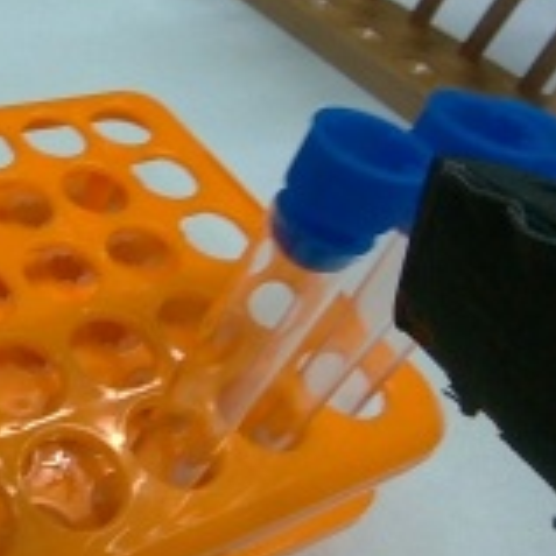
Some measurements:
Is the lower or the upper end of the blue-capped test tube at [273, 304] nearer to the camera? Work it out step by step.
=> Ends: lower [161, 480]; upper [386, 122]
Axis, upper to lower (right, down, forward): (-0.36, 0.61, 0.70)
Result: Upper.
